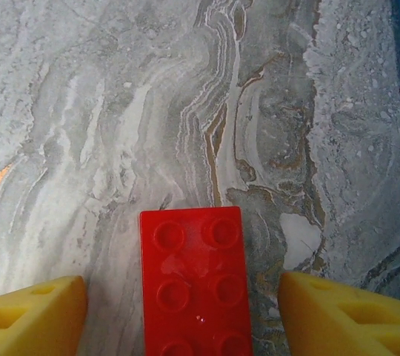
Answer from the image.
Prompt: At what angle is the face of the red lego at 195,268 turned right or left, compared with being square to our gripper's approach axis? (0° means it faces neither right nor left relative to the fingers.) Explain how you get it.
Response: Normal (right, down, forward): x=0.21, y=-0.18, z=-0.96
Fingers: x=-0.07, y=-0.43, z=0.90
Result: right by 10°

